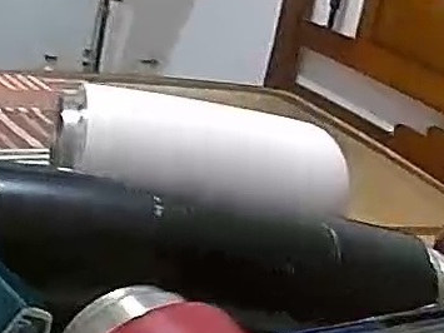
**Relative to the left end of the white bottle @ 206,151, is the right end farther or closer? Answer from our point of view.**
Farther

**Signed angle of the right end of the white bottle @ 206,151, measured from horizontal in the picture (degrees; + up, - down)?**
-14

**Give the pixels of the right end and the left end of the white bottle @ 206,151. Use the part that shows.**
351,191 and 58,120

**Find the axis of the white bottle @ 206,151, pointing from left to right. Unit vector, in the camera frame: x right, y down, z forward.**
(0.94, 0.22, 0.25)

